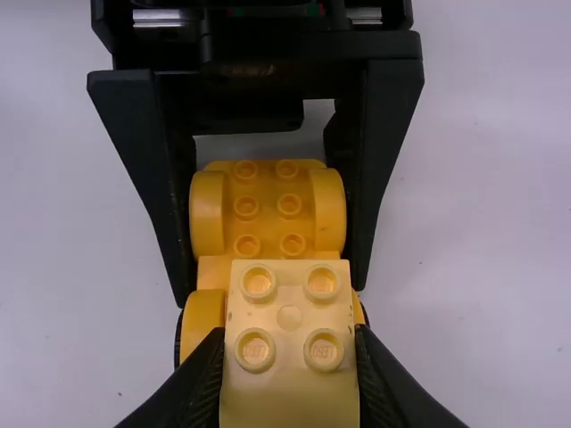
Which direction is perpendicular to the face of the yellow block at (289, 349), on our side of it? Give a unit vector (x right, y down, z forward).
(-0.04, -0.47, -0.88)
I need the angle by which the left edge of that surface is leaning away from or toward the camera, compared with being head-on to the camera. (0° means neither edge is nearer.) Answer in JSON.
{"direction": "away", "degrees": 2}
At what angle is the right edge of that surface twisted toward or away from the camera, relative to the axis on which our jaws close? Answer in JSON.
{"direction": "toward", "degrees": 1}
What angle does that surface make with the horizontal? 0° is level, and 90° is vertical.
2 degrees
